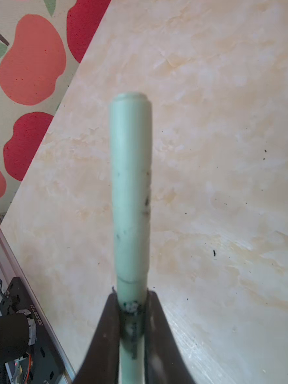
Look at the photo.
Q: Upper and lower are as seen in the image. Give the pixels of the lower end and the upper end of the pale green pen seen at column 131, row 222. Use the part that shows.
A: column 133, row 383 and column 130, row 92
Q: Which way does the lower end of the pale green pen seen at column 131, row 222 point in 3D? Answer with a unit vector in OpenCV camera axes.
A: [-0.01, 0.92, 0.38]
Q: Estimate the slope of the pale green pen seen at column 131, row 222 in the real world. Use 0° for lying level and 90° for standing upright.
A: 31 degrees
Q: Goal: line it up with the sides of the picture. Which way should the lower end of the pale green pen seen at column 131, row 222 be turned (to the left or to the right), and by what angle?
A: Turn it 1 degree left
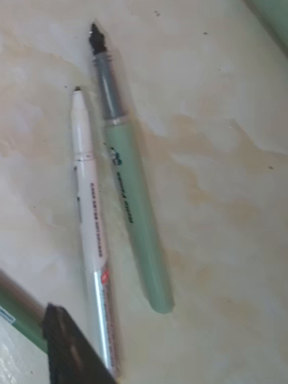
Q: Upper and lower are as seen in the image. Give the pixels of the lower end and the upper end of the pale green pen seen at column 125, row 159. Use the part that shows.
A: column 163, row 313 and column 92, row 23
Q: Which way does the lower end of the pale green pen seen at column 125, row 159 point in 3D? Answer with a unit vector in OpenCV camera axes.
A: [0.19, 0.95, 0.26]
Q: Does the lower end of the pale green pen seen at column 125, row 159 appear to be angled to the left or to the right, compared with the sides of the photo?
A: Right
